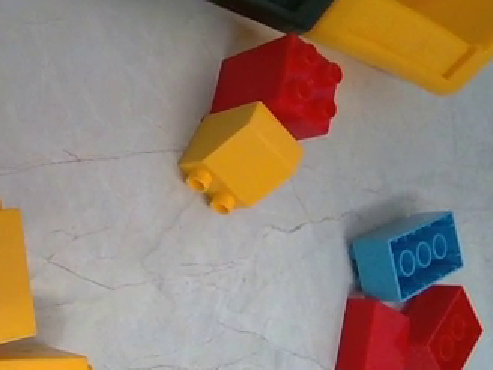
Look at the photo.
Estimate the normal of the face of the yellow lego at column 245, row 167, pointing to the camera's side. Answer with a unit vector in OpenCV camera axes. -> (0.26, 0.47, -0.84)
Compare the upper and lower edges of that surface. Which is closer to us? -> the upper edge
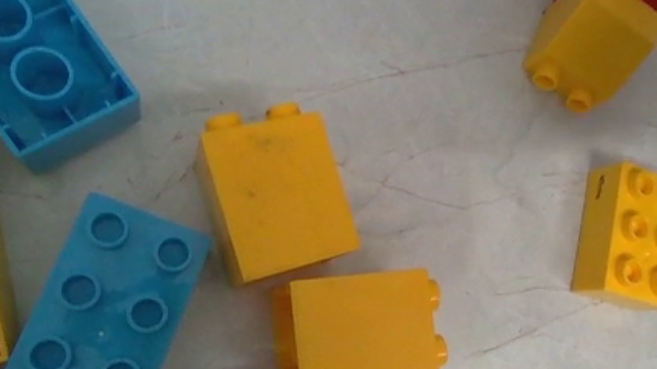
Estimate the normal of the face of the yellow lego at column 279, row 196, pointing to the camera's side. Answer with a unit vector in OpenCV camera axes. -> (0.25, -0.21, -0.95)
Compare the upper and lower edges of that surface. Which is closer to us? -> the lower edge
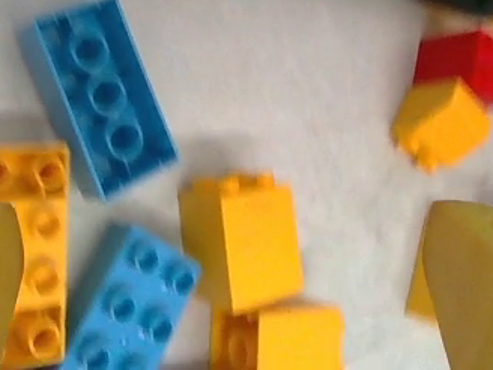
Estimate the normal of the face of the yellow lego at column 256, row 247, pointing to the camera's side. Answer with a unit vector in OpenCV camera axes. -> (0.57, 0.03, -0.82)
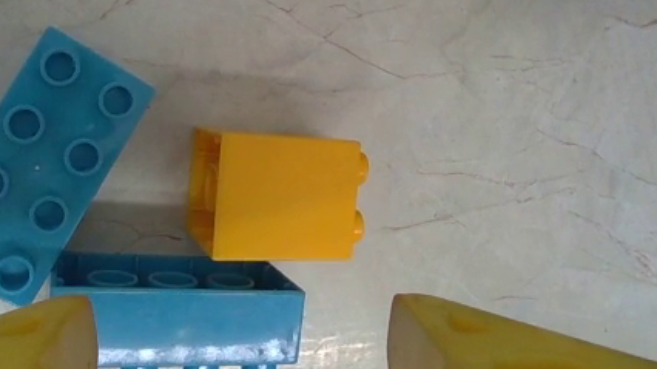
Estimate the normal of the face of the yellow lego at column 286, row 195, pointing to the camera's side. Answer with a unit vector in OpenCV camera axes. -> (0.42, 0.14, -0.90)
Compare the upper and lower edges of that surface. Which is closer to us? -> the upper edge
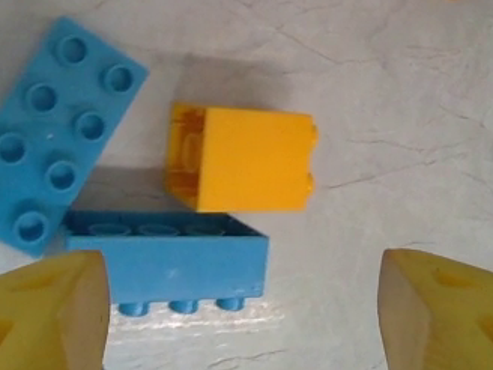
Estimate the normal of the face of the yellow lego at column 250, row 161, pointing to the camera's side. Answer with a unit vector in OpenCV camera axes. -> (0.45, 0.17, -0.87)
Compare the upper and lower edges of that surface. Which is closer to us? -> the upper edge
